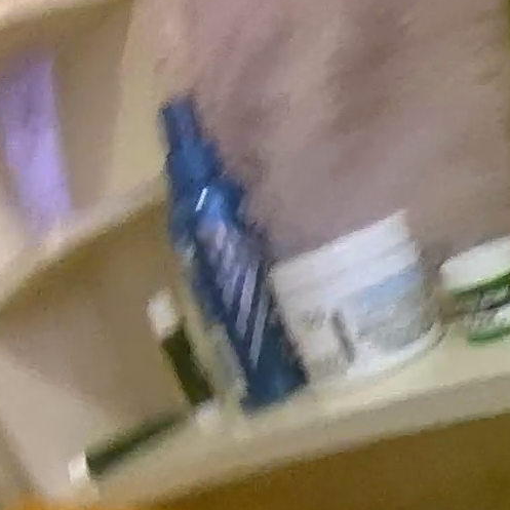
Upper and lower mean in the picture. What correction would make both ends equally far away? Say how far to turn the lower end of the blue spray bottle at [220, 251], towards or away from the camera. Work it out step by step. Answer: Ends: lower [281, 399]; upper [171, 101]
Axis, upper to lower (right, down, forward): x=0.41, y=0.91, z=-0.10
Result: Turn it 8° away from the camera
